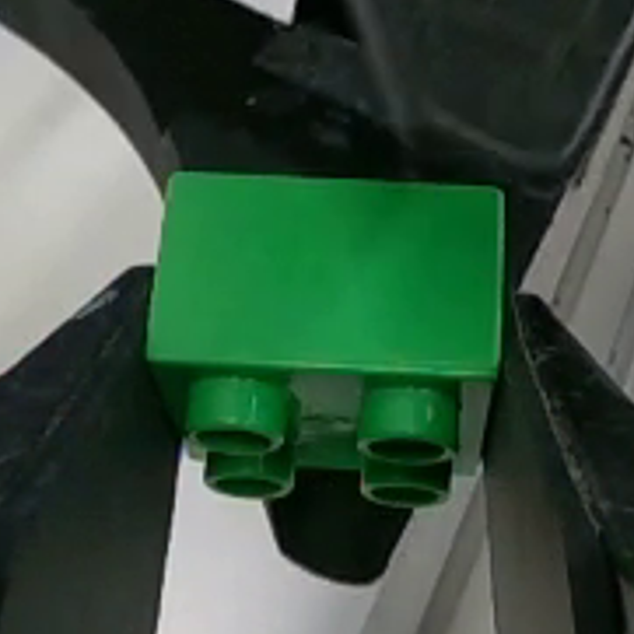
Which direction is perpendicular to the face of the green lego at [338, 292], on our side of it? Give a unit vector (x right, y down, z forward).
x=-0.08, y=-0.42, z=-0.90
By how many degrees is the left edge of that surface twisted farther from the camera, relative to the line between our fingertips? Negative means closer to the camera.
2
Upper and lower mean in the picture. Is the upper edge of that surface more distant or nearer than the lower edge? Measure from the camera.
More distant
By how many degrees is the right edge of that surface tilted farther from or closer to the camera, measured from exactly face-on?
Closer to the camera by 4°
